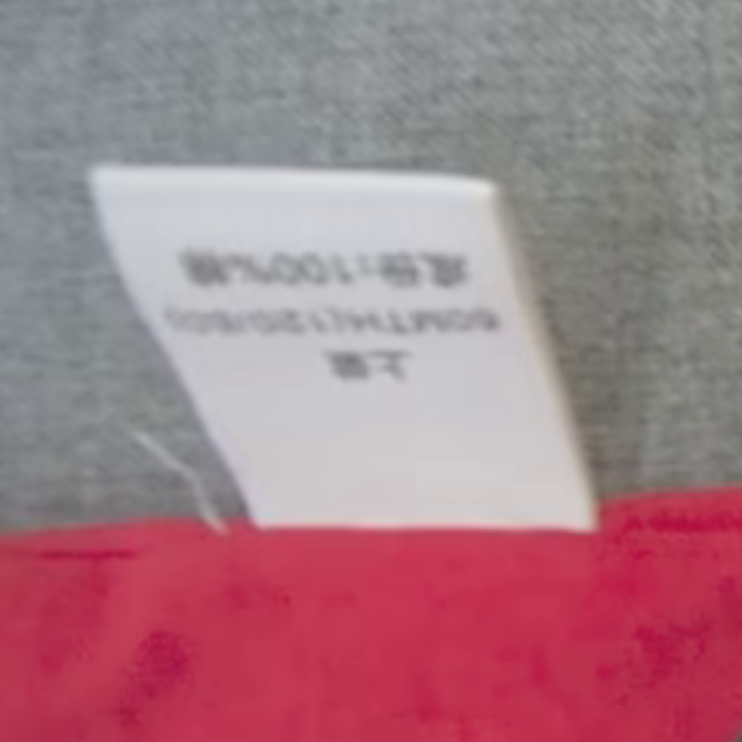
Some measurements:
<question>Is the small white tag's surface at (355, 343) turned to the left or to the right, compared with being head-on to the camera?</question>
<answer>Left</answer>
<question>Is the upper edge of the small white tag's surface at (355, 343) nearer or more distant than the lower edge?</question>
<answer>Nearer</answer>
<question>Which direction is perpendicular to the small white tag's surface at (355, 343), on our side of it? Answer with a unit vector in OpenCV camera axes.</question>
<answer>x=-0.31, y=0.66, z=-0.68</answer>
